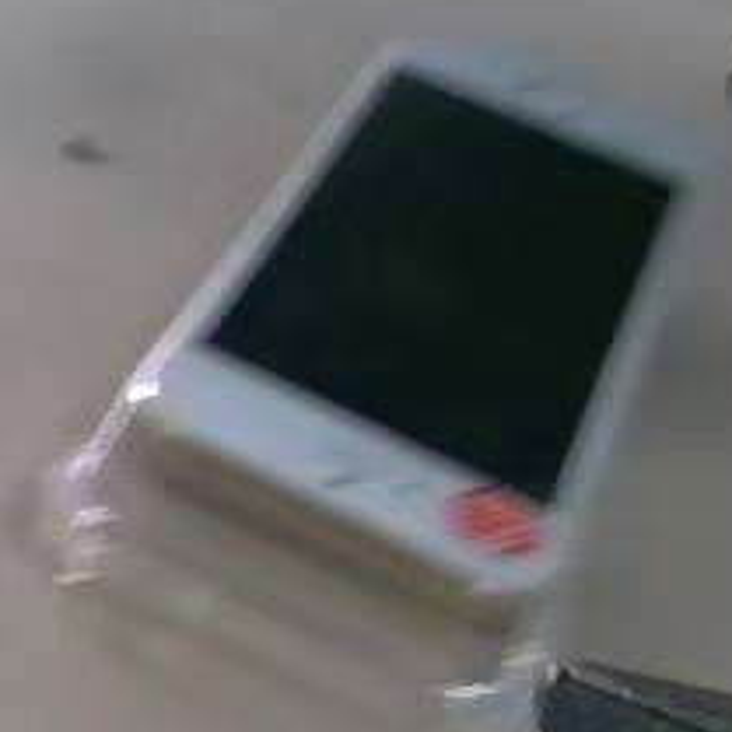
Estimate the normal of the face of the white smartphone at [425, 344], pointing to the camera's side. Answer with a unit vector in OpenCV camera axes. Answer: x=0.33, y=-0.73, z=-0.60
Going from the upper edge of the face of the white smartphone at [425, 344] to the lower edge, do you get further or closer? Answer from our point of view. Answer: closer
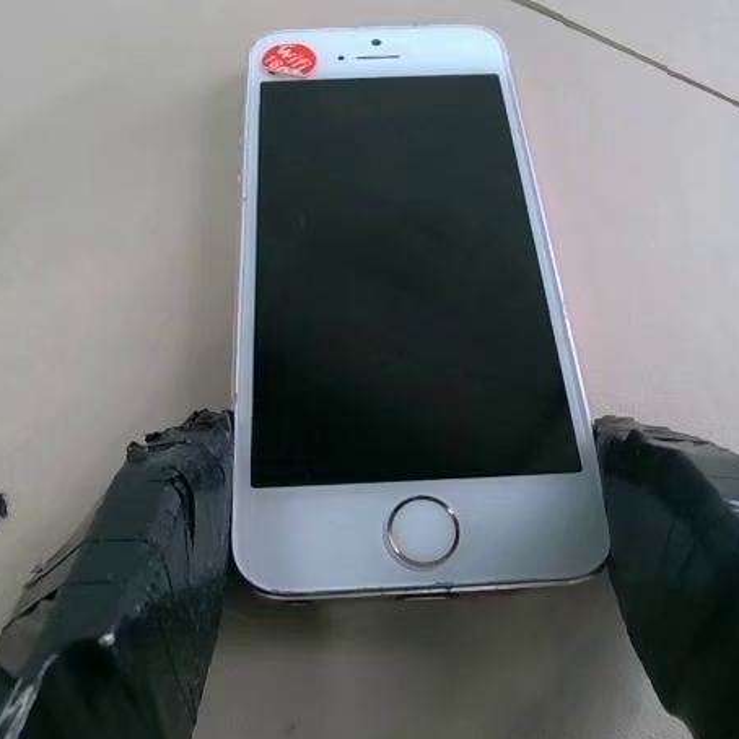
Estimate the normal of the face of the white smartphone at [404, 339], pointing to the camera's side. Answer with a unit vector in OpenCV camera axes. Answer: x=0.02, y=-0.47, z=-0.88
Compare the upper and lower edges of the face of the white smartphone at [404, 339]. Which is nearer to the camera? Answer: the lower edge
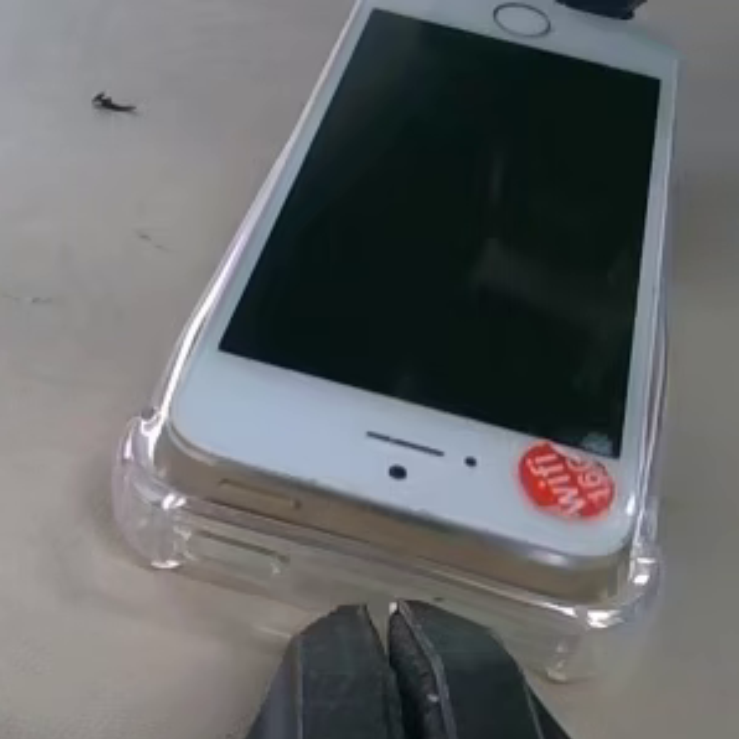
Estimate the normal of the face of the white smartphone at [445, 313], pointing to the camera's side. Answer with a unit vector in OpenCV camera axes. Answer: x=0.16, y=-0.69, z=-0.71
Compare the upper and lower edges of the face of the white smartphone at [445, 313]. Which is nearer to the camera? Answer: the lower edge
